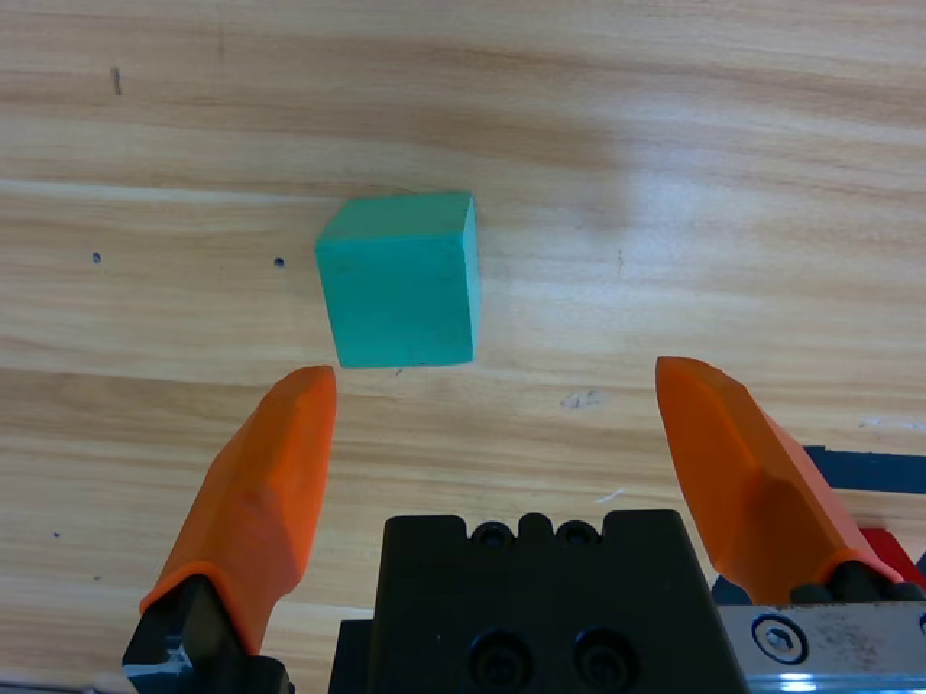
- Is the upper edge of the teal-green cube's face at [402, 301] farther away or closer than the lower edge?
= closer
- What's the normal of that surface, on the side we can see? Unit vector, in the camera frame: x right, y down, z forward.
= [-0.07, 0.50, -0.86]
